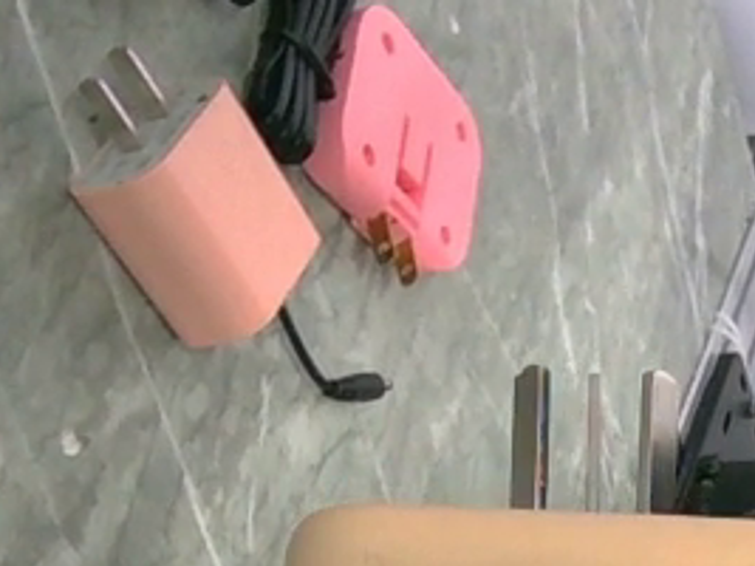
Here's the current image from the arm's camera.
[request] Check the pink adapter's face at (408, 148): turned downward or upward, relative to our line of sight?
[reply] Up.
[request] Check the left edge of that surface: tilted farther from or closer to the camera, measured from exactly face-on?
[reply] Closer.
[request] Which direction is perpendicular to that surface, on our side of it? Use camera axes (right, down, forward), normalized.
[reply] x=0.81, y=-0.13, z=-0.58
